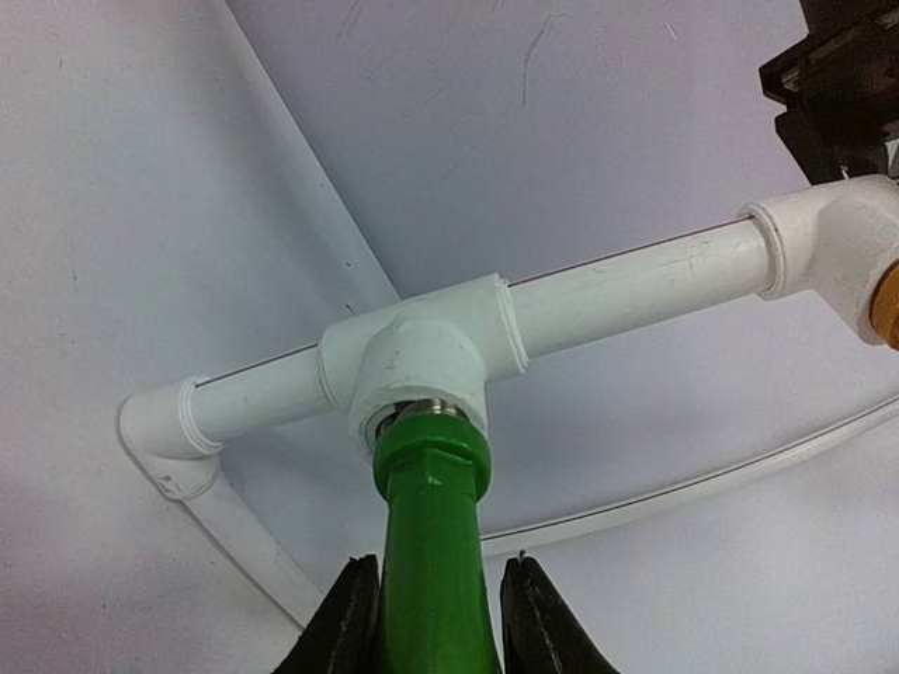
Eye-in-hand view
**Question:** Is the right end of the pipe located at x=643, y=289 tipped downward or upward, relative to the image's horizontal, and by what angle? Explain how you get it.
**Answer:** Ends: right x=767, y=249; left x=519, y=329
Result: up by 18°

